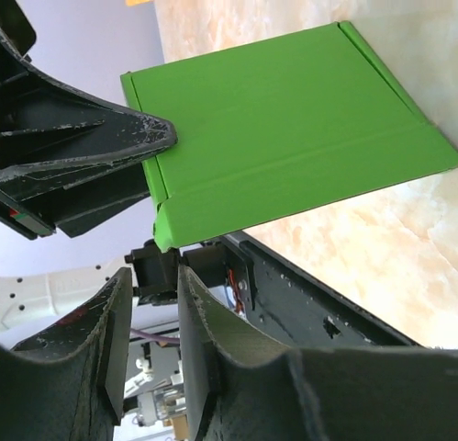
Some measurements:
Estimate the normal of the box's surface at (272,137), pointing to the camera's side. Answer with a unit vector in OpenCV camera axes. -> [0.07, -0.44, -0.90]
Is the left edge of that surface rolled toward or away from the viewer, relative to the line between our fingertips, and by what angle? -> 6 degrees away from the viewer
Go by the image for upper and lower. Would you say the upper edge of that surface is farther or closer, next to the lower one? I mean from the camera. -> Farther
